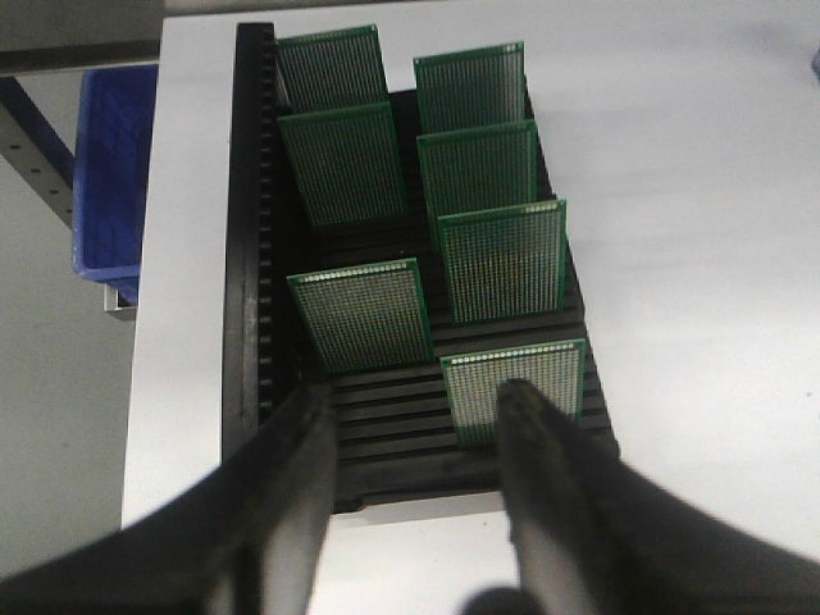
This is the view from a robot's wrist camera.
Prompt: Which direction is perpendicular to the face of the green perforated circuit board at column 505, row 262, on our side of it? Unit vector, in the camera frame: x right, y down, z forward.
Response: (0.08, 0.73, -0.67)

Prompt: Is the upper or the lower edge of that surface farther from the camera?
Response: lower

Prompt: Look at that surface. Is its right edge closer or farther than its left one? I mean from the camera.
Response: farther

